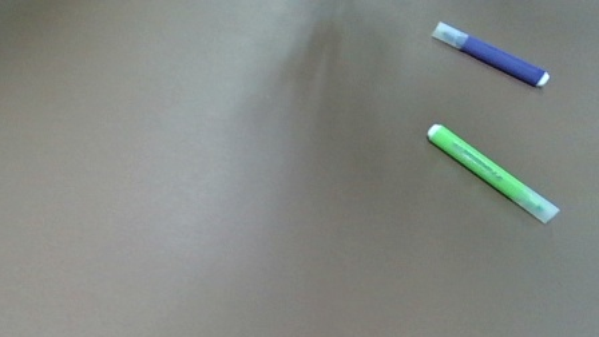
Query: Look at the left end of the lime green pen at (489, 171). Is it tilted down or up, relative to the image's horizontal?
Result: Up.
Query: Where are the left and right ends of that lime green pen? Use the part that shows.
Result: (429, 129) and (553, 216)
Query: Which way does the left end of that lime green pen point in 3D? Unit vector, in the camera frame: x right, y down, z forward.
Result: x=-0.76, y=-0.59, z=0.26
